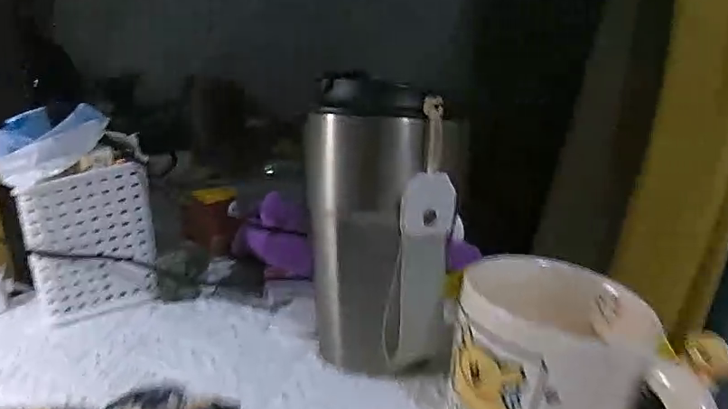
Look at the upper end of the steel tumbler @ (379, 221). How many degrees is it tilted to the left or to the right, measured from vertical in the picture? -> 1 degree to the left
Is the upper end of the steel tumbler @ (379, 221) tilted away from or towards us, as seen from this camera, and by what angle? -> 16 degrees towards us
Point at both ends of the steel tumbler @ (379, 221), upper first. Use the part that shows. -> (374, 70) and (381, 376)
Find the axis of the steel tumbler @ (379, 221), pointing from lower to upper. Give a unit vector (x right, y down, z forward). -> x=-0.03, y=-0.98, z=-0.22
